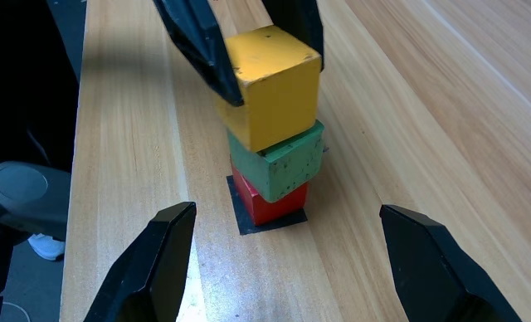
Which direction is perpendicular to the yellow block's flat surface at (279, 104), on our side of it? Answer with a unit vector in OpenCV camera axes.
(0.48, 0.50, -0.72)
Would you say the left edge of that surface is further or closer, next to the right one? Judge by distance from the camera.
Closer
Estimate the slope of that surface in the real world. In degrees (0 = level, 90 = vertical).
78 degrees
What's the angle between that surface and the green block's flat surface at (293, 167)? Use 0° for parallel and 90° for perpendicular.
9 degrees
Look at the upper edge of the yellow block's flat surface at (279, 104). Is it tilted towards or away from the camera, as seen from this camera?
Towards
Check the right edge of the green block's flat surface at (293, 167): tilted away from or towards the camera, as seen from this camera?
Away
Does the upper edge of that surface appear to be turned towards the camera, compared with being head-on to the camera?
Yes
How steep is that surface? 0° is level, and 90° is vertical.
84 degrees
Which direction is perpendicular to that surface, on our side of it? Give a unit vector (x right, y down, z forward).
(0.58, 0.54, -0.61)
